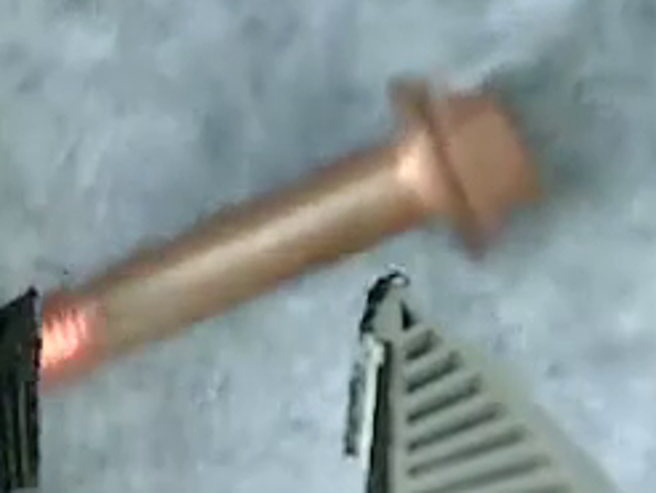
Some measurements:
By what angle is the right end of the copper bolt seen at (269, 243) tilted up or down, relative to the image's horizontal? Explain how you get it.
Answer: Ends: right (516, 130); left (31, 352)
Result: 25 degrees up.
